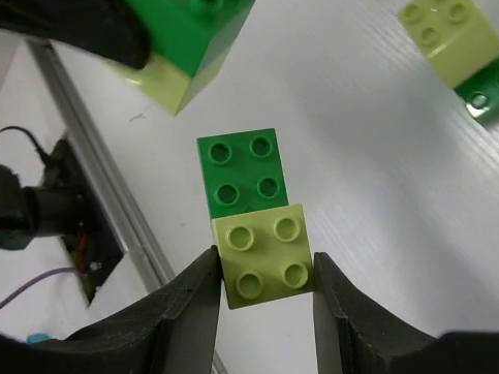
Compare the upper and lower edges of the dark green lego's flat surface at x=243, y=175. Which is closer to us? Lower.
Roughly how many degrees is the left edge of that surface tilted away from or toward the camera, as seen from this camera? Toward by 3°.
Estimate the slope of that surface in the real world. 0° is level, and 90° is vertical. 45°.
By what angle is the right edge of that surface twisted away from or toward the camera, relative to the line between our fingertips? Away by 9°.
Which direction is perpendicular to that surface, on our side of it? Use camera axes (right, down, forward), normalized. (0.07, -0.19, -0.98)
